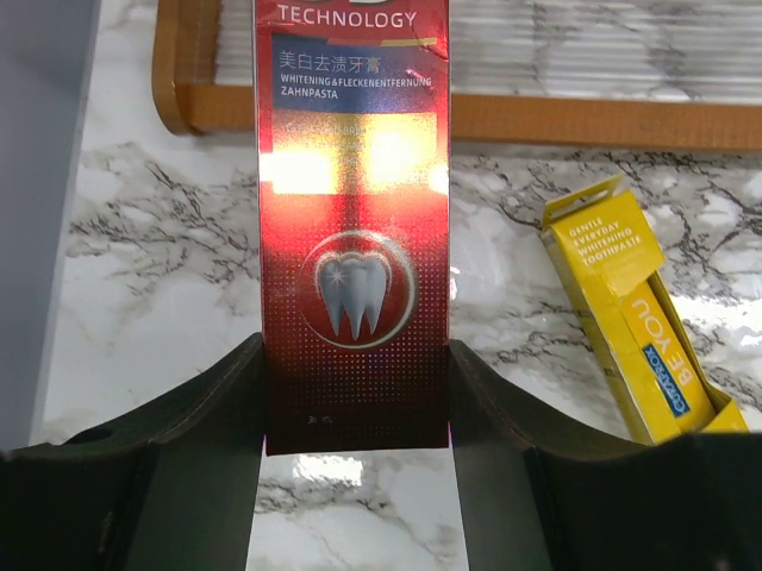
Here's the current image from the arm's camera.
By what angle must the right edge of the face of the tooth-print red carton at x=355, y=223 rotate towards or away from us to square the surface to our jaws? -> turn it towards us by 5 degrees
